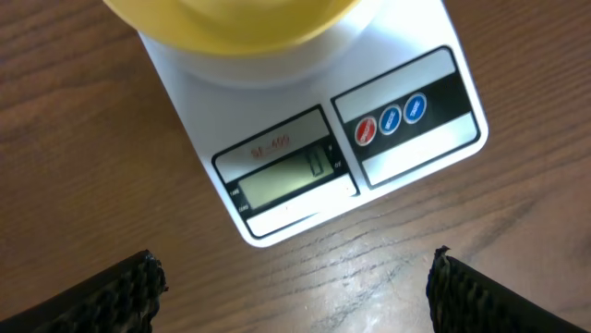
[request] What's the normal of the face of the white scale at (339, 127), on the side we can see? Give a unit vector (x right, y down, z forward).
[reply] [-0.01, 0.19, -0.98]
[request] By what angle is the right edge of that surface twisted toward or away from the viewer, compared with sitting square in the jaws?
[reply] 0 deg
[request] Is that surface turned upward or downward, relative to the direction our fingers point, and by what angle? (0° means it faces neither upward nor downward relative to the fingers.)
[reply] Up by 15 deg
